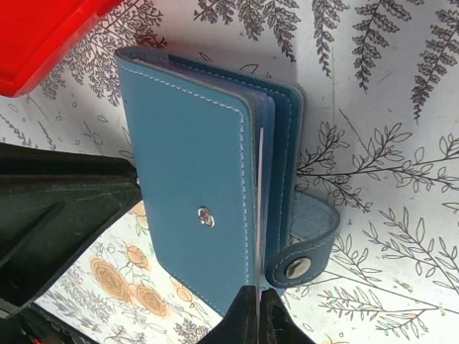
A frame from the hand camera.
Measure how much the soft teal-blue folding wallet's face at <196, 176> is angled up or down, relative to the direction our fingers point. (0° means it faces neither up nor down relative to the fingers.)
up by 13°

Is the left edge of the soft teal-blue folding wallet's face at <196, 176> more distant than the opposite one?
yes

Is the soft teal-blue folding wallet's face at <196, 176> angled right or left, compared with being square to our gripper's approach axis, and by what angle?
left by 43°

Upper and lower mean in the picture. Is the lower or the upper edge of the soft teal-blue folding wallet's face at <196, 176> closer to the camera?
upper

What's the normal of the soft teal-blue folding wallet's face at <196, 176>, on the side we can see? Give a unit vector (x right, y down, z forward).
[-0.72, 0.36, -0.59]

